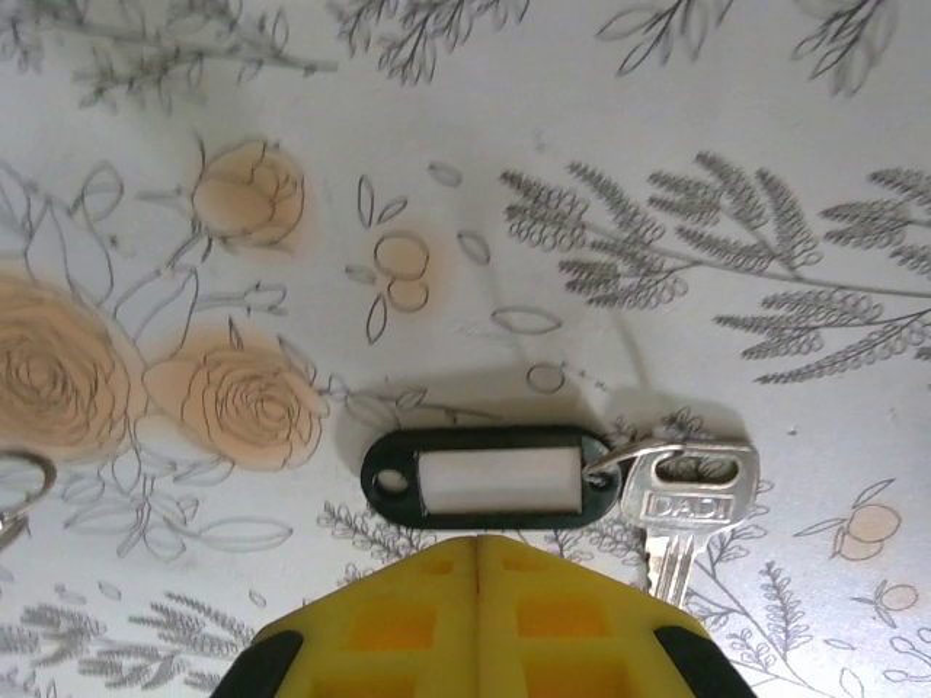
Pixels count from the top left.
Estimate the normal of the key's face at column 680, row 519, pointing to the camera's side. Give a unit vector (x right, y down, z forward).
(-0.02, 0.41, -0.91)
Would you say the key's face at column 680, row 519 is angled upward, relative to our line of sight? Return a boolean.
False
